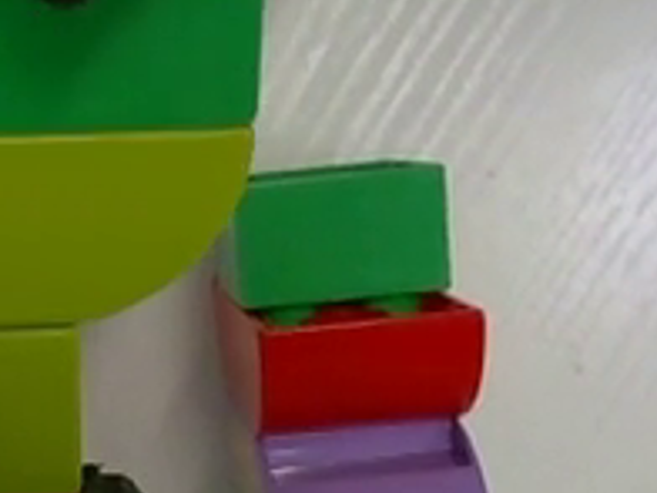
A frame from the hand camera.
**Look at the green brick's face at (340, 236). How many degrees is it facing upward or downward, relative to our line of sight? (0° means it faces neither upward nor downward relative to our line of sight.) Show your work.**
Normal (right, down, forward): x=0.18, y=0.05, z=-0.98
Result: 3° down

